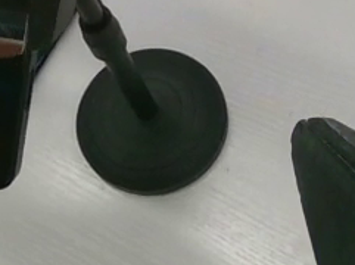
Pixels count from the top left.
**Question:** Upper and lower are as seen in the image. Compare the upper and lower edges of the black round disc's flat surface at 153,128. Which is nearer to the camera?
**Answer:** The lower edge.

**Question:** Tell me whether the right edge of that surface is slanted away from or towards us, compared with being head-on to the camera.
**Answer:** Towards us.

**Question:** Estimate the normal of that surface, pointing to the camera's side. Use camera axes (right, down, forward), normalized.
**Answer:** [-0.14, -0.36, -0.92]

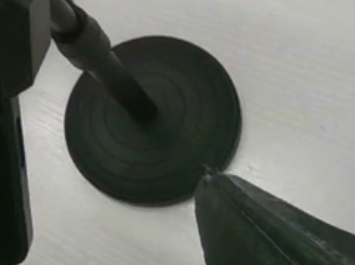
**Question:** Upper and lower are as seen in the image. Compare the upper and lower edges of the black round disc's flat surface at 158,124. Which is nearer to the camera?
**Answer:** The lower edge.

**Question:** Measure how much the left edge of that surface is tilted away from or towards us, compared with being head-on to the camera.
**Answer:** Away from us by 9 deg.

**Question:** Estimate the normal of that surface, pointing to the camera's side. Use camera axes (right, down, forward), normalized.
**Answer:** [-0.12, -0.27, -0.96]

